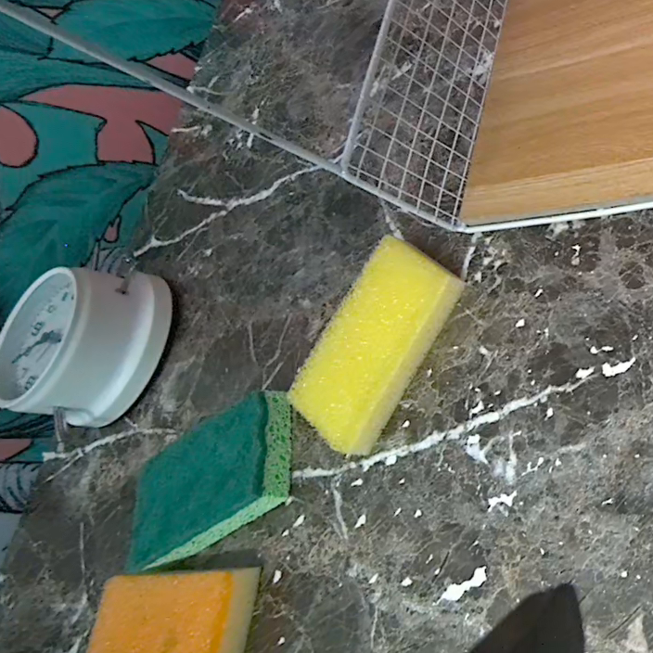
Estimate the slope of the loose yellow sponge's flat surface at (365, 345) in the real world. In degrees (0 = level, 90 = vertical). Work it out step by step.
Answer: Normal (right, down, forward): x=-0.80, y=-0.26, z=-0.54
Up: x=-0.82, y=-0.26, z=-0.51
Result: 3°
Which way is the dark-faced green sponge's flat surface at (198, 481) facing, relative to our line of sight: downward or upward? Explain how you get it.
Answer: Normal (right, down, forward): x=-0.82, y=-0.25, z=-0.51
Result: up
